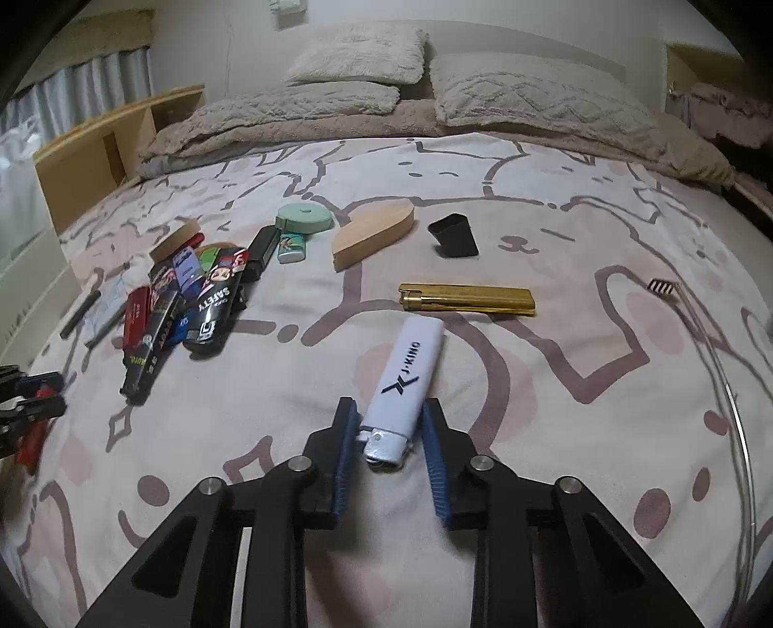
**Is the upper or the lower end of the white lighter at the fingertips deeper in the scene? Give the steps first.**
Ends: lower x=375, y=466; upper x=426, y=315
Axis, upper to lower (right, down, forward): [-0.30, 0.67, -0.68]
Result: Upper.

